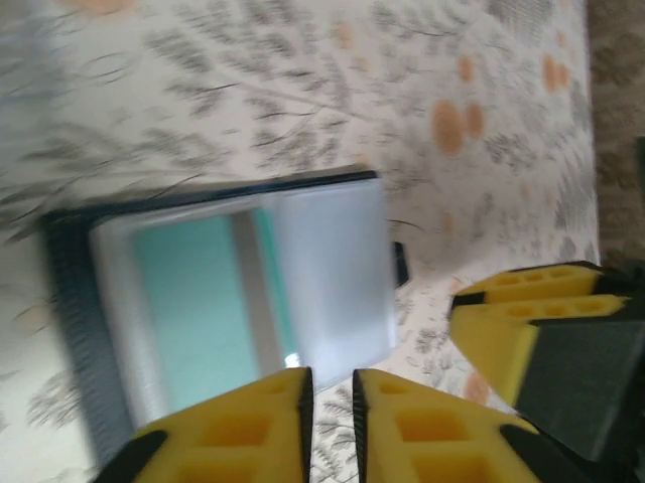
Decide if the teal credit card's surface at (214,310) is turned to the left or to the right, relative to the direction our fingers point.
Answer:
To the right
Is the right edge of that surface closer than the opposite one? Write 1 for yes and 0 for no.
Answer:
0
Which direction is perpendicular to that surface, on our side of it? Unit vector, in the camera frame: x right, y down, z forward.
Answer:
x=0.62, y=0.02, z=-0.79
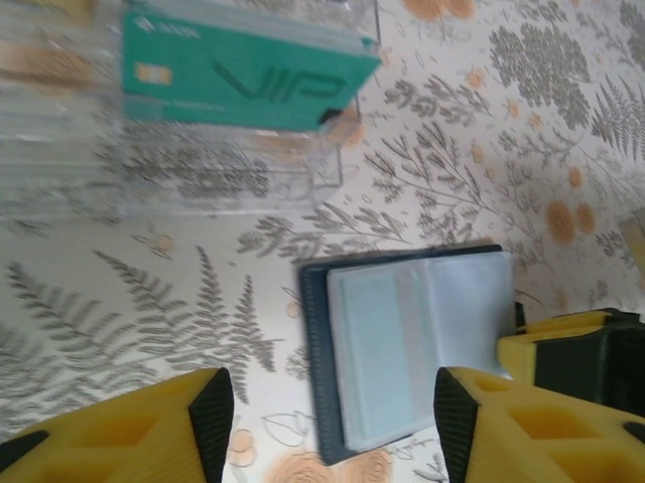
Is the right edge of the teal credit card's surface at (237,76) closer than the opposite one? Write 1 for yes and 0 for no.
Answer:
0
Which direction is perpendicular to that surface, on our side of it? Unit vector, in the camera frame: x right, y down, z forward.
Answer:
x=0.23, y=0.92, z=-0.32
